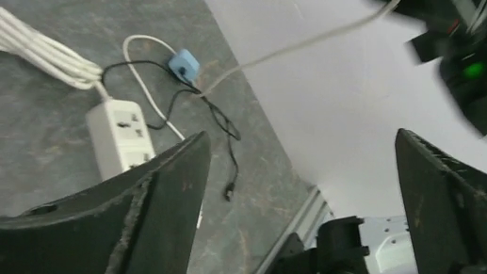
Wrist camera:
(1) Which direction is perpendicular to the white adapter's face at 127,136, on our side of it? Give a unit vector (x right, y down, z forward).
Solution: (0.76, -0.41, -0.50)
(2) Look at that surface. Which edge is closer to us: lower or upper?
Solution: Lower
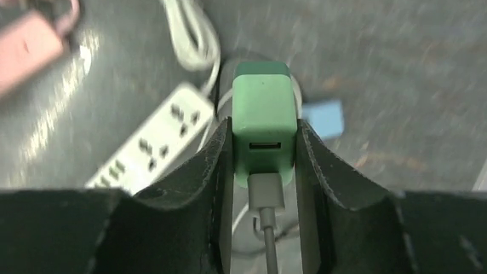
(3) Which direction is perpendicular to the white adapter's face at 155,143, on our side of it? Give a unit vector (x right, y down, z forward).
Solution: (0.11, 0.17, -0.98)
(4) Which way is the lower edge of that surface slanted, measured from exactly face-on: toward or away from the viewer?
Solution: Away
